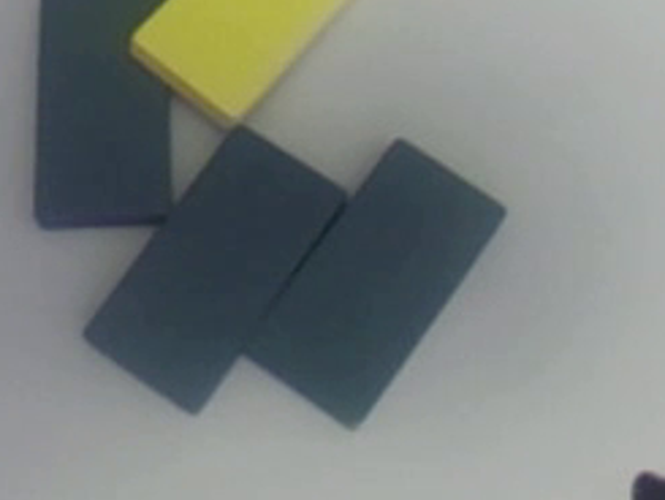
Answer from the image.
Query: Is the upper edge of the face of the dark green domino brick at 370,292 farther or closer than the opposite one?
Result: farther
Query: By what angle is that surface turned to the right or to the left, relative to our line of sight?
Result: 4° right
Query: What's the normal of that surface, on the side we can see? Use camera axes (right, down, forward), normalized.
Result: [0.04, -0.29, -0.96]
